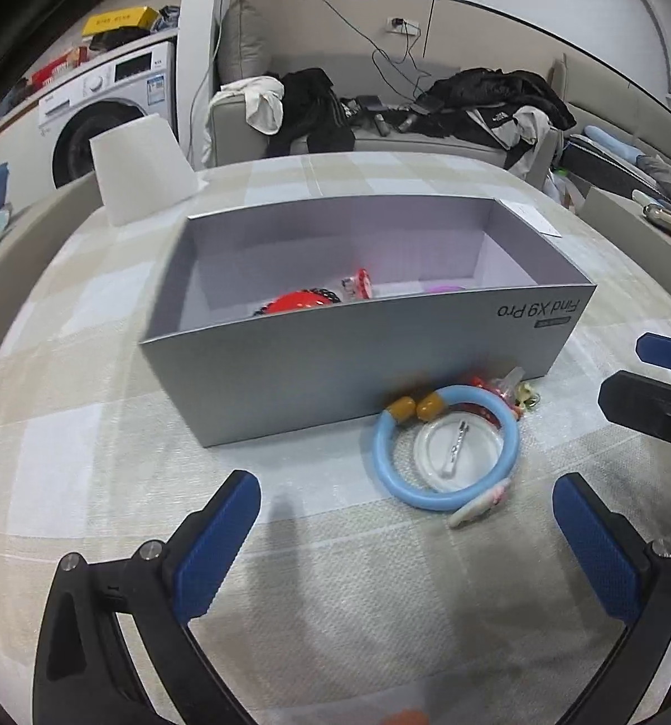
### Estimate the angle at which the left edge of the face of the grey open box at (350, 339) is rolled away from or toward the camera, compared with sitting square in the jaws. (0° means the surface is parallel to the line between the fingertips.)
toward the camera by 19 deg

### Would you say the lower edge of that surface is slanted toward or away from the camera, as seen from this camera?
away from the camera

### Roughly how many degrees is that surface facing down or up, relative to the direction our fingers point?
down by 37 deg

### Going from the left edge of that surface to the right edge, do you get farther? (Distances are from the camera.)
yes

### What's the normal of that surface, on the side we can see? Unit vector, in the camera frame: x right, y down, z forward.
(0.20, 0.72, -0.67)

